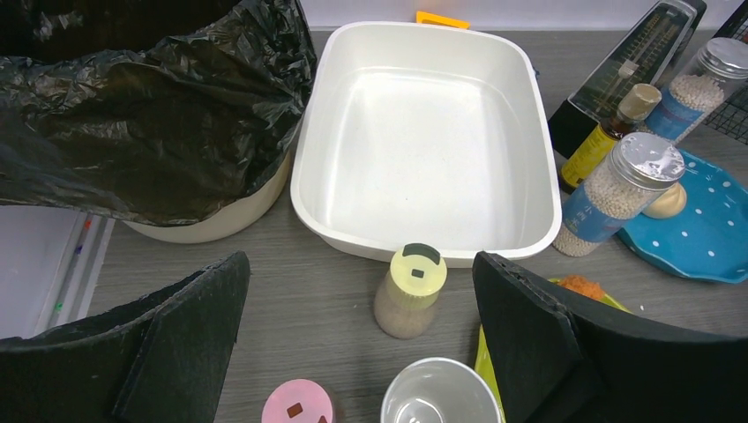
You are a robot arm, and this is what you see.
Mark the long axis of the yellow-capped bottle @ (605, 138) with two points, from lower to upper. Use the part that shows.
(563, 182) and (654, 87)
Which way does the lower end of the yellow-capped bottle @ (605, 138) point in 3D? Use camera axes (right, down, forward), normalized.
x=-0.13, y=0.51, z=0.85
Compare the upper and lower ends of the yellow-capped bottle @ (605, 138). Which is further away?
The lower end.
